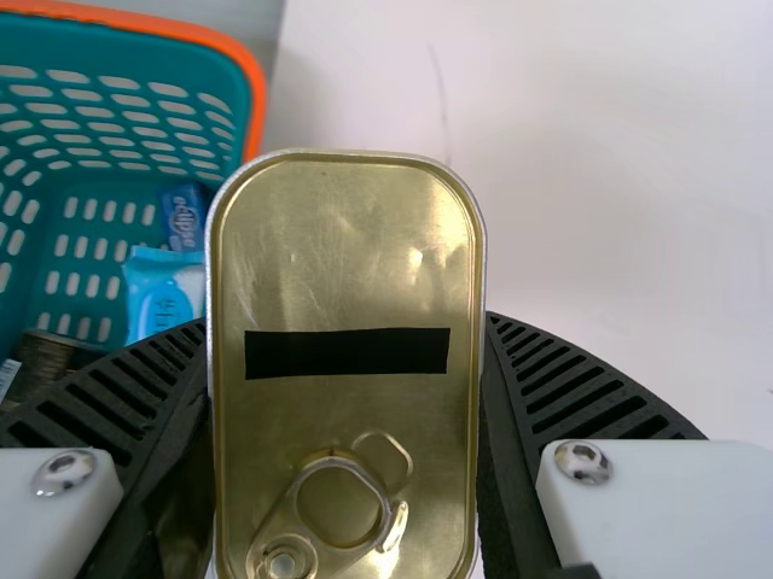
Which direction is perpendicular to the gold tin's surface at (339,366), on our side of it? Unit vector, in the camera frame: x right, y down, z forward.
(0.14, 0.01, -0.99)
